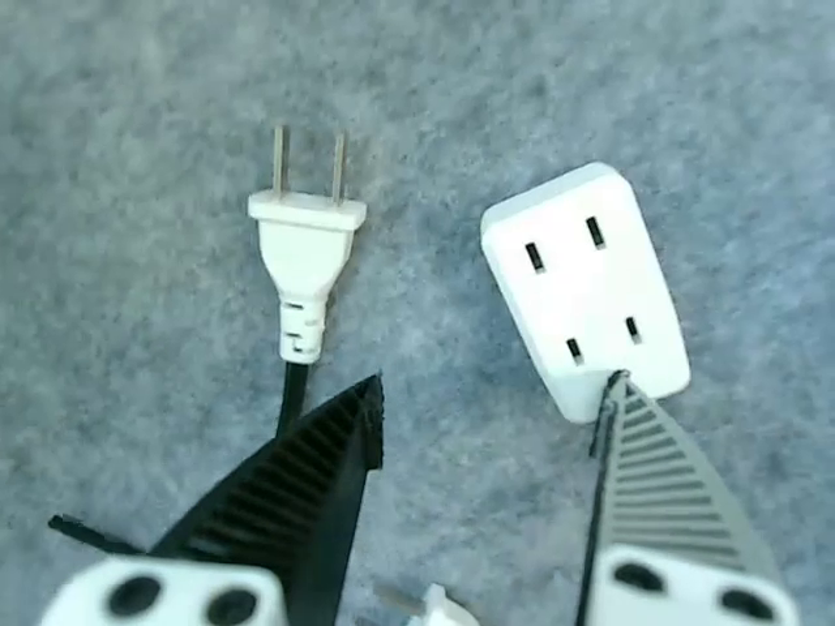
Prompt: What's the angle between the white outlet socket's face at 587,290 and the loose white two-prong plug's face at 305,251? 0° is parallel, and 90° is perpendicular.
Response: 4 deg

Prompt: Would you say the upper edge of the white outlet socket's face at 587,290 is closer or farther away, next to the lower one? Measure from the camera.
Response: closer

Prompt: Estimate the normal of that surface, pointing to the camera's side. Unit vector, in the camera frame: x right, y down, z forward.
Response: x=-0.08, y=0.33, z=-0.94

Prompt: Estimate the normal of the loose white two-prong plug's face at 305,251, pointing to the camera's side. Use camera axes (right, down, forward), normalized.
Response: x=-0.07, y=0.40, z=-0.91

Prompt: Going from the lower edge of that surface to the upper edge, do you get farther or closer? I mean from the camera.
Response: closer

